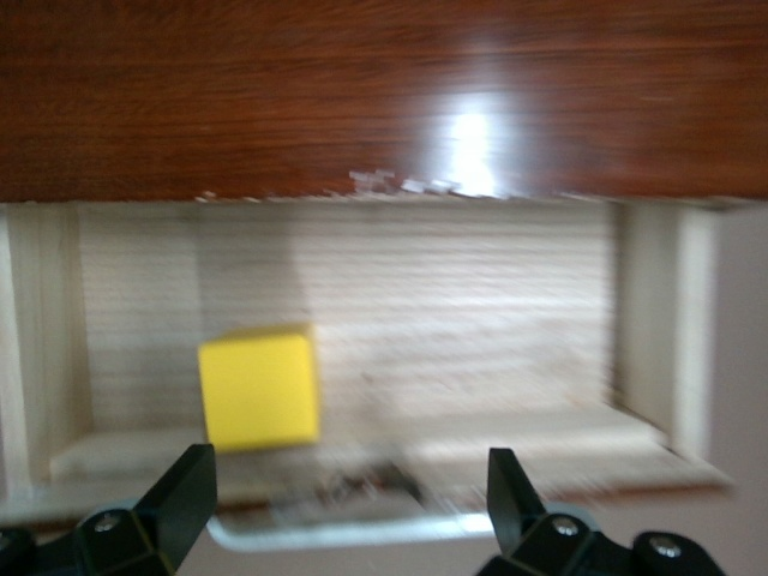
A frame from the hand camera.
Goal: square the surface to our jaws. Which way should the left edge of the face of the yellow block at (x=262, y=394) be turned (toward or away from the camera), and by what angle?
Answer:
turn it away from the camera by 7 degrees
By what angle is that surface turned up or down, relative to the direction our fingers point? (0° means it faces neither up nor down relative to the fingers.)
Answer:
up by 3 degrees
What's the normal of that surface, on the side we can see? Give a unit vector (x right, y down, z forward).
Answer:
(0.12, 0.06, -0.99)
